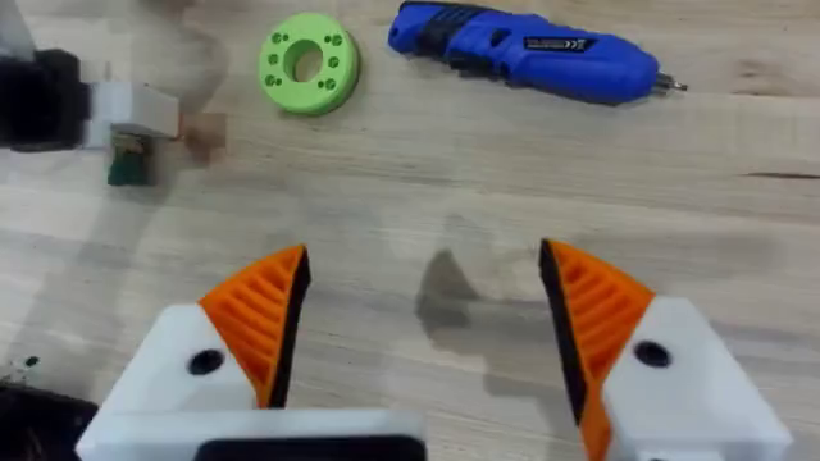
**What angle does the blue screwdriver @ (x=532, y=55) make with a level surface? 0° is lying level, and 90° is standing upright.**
1°

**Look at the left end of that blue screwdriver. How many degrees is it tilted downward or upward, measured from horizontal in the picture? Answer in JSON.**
{"direction": "up", "degrees": 12}

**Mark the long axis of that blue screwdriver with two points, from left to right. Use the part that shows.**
(x=390, y=25) and (x=687, y=88)

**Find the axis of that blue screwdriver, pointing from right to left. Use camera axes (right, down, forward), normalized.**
(-0.92, -0.30, 0.25)

